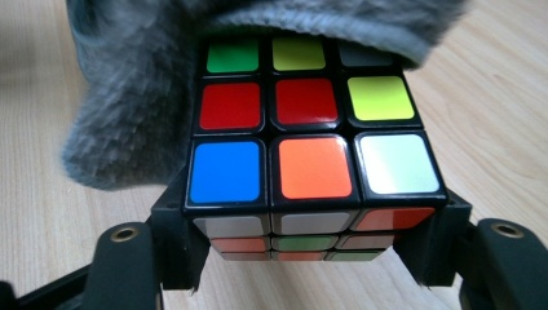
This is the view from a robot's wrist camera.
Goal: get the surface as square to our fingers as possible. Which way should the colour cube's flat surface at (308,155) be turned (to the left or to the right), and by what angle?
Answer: Turn it 3° right.
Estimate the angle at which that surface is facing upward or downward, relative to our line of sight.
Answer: 26° up.
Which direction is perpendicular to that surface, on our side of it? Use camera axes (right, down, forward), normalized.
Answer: (-0.03, -0.44, -0.90)
